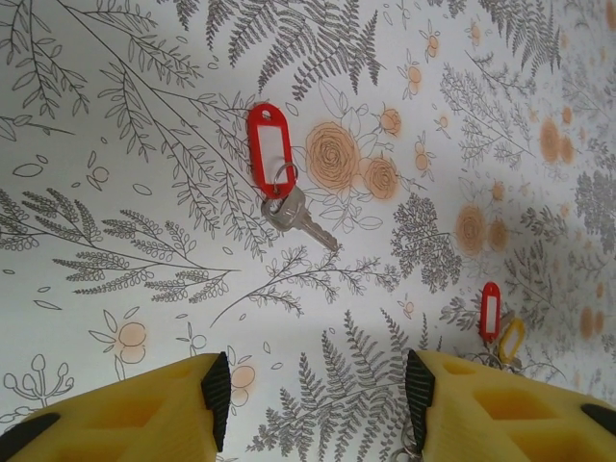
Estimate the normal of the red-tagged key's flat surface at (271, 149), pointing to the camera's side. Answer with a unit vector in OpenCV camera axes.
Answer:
[0.54, -0.05, -0.84]
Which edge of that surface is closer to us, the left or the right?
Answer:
the left edge
